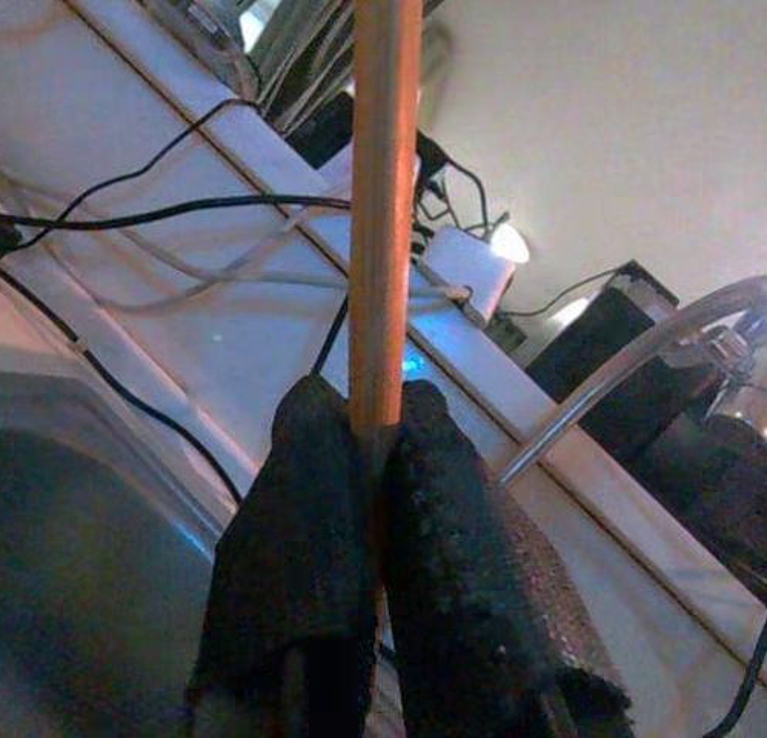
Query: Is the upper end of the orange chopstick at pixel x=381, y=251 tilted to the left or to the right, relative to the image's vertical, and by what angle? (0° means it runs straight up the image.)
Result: 2 deg right
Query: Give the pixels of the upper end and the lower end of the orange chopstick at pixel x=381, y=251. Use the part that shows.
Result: x=390, y=0 and x=372, y=474
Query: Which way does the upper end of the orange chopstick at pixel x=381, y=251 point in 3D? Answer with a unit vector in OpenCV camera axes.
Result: (0.04, -0.98, -0.18)
